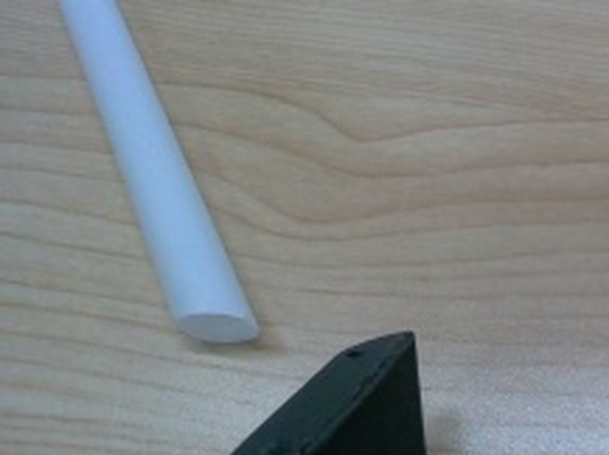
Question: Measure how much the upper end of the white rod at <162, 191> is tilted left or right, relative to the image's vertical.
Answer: left by 22 degrees

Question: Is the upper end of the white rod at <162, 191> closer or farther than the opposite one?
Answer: farther

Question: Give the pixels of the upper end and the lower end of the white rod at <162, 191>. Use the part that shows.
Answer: <86, 0> and <223, 347>

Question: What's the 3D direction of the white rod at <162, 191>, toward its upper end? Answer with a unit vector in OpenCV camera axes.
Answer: x=-0.29, y=-0.64, z=0.71

